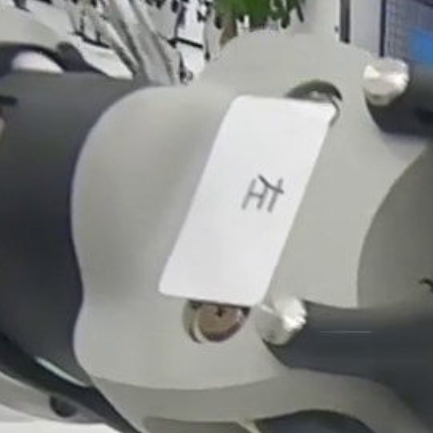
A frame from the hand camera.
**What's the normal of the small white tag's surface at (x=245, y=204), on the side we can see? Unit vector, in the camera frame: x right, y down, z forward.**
x=-0.52, y=-0.59, z=-0.62

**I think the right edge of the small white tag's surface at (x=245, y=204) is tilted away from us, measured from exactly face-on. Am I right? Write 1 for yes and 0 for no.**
0

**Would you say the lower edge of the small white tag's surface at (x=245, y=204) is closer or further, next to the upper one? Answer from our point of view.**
closer

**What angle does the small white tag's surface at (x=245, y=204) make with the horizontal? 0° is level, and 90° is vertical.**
49°

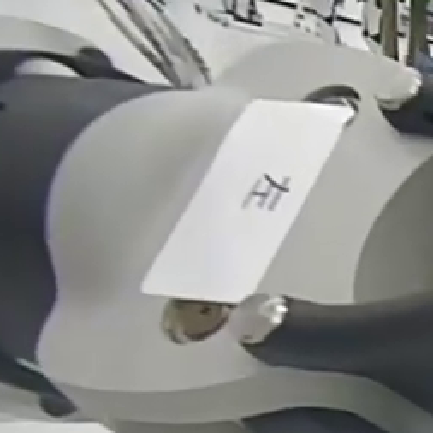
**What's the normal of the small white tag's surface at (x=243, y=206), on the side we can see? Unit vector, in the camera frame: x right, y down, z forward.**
x=-0.61, y=-0.56, z=-0.56

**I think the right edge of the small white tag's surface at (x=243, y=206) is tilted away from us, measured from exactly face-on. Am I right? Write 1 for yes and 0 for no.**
0

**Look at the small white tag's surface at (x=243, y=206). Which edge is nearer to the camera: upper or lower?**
lower

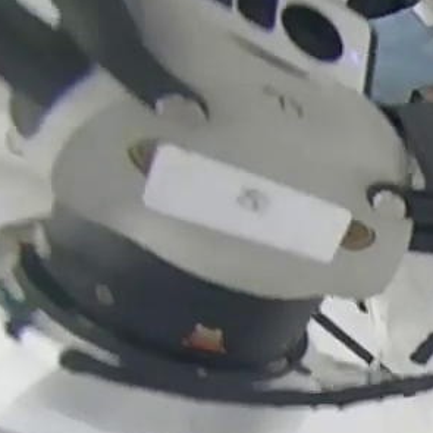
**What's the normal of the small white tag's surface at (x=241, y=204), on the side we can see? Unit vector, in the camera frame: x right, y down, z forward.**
x=0.06, y=0.54, z=-0.84

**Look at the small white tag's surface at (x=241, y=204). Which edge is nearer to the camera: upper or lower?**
upper

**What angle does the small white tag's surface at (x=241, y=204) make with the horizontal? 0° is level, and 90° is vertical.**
89°

